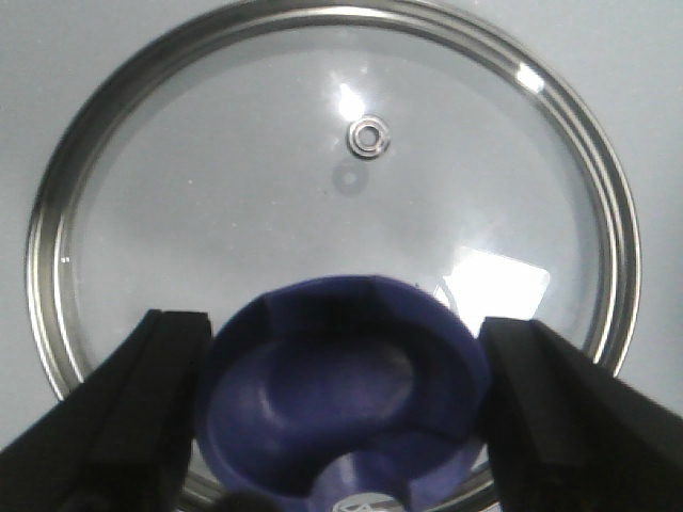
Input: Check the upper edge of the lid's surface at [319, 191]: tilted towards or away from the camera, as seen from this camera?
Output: Towards the camera.
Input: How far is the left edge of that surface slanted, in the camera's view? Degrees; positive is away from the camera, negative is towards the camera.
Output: 0
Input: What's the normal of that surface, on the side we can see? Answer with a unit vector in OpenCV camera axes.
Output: x=0.04, y=0.33, z=-0.94
